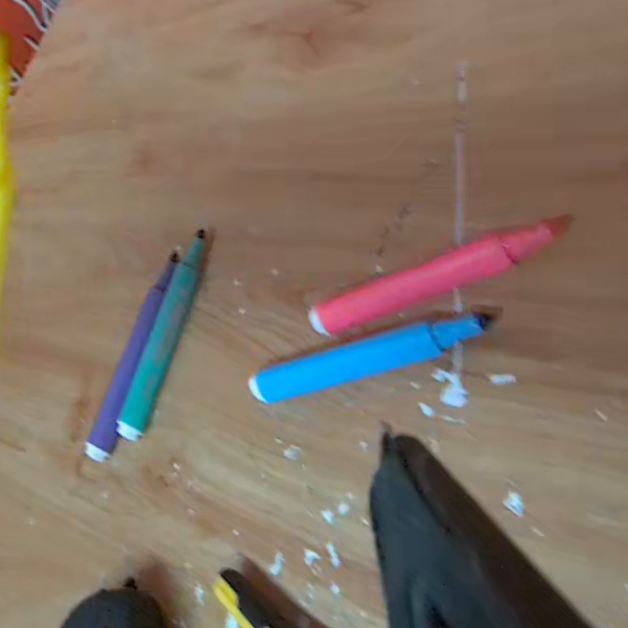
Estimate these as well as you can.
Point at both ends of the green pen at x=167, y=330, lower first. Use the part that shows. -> x=126, y=439 and x=204, y=229
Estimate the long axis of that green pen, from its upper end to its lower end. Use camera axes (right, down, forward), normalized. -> x=-0.32, y=0.92, z=-0.24
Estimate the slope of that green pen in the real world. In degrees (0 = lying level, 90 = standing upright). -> 1°
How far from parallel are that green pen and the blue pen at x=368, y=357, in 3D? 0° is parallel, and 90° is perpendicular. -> 63°
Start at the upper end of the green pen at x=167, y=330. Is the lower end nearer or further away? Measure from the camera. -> Nearer
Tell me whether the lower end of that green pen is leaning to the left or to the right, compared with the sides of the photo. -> Left
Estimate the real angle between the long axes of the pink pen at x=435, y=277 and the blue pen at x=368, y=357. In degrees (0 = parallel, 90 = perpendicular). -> 3°
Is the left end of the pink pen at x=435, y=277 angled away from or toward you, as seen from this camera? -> Away
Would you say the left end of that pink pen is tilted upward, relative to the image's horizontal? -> No
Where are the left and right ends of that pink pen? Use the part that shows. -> x=312, y=326 and x=571, y=223
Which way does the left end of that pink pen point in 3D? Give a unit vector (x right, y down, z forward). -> x=-0.85, y=0.35, z=0.40
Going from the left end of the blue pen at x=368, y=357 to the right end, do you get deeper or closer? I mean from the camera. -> Closer
